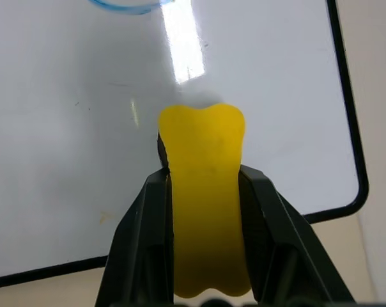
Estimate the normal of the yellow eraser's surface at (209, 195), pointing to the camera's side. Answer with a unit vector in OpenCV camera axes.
x=0.04, y=-0.22, z=-0.97

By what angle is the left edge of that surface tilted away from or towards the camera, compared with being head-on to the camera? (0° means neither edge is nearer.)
towards by 6 degrees

